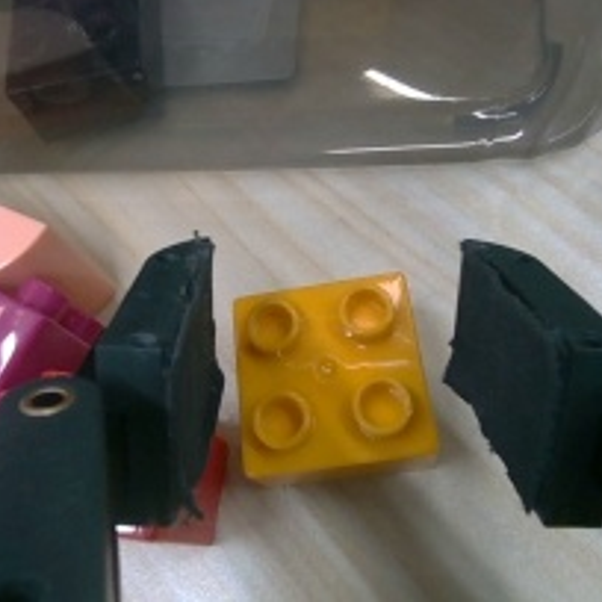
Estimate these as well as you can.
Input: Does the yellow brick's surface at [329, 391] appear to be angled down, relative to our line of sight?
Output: No.
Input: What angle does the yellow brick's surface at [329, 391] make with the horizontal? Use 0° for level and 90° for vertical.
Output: 5°.
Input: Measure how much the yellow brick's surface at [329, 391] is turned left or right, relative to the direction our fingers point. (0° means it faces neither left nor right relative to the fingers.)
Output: Left by 7°.
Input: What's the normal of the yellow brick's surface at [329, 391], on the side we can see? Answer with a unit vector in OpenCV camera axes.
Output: x=-0.06, y=-0.32, z=-0.94
